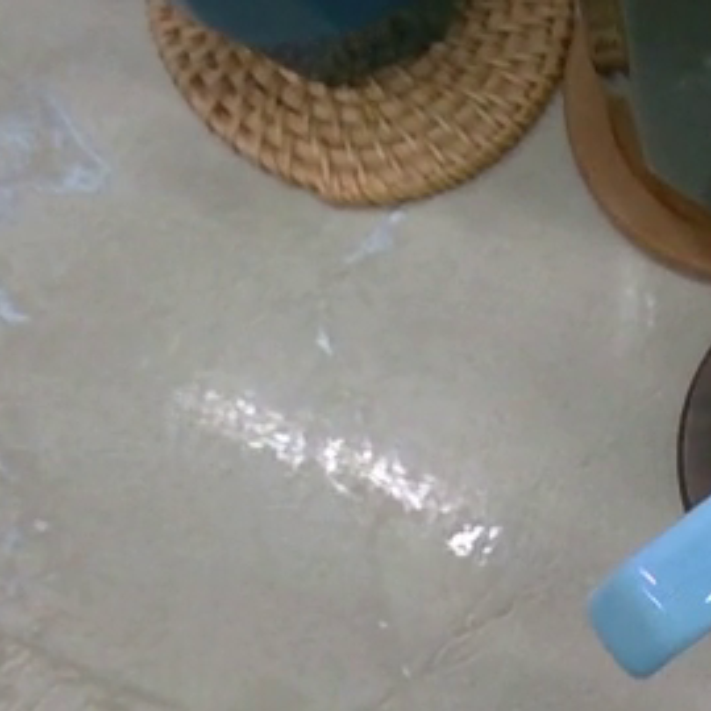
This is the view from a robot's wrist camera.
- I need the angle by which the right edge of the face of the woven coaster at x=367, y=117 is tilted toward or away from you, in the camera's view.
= 16° toward
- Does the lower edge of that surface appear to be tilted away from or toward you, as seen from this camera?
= toward
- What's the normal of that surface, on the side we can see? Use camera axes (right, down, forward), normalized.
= (-0.28, -0.25, -0.93)
